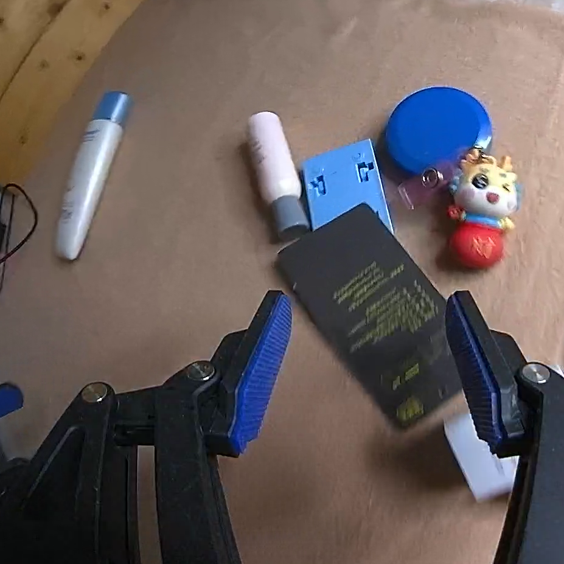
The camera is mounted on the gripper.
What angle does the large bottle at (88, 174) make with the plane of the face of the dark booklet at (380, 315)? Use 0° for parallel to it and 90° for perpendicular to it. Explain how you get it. Ends: upper (120, 91); lower (65, 260)
Axis, lower to upper (right, down, forward): [0.17, -0.98, 0.06]
Other normal: [-0.46, -0.12, -0.88]
Result: 1°.
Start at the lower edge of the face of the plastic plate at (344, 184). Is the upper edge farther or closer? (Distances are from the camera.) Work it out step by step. Normal (right, down, forward): [-0.46, -0.14, -0.88]
Result: Farther.
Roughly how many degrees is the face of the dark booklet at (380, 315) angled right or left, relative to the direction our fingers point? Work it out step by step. Normal (right, down, forward): [-0.46, -0.12, -0.88]
Fingers: [0.21, -0.45, 0.87]
Result: 18° left.
